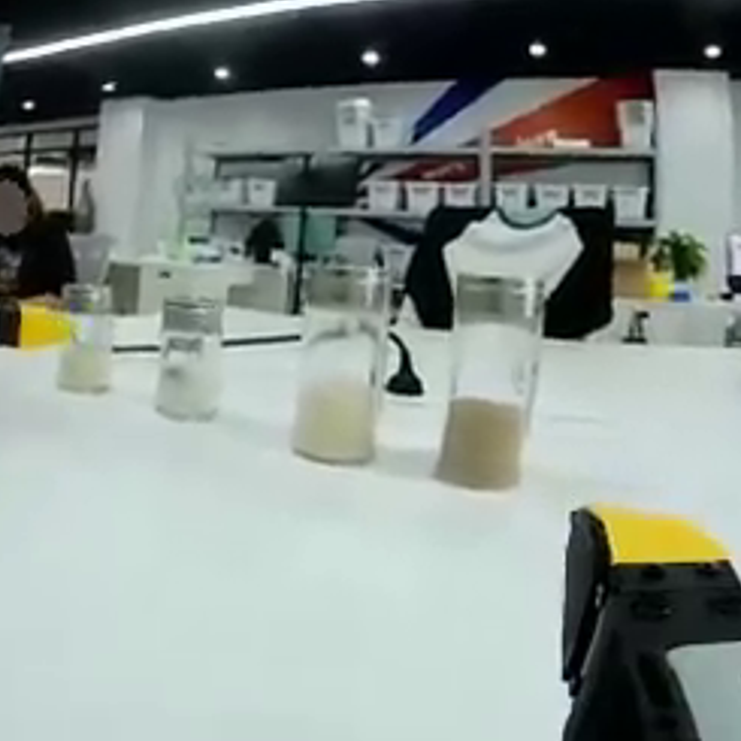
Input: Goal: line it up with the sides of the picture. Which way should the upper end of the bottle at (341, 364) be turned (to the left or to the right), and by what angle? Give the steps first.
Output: Ends: upper (348, 265); lower (332, 462)
Result: turn it left by 5 deg
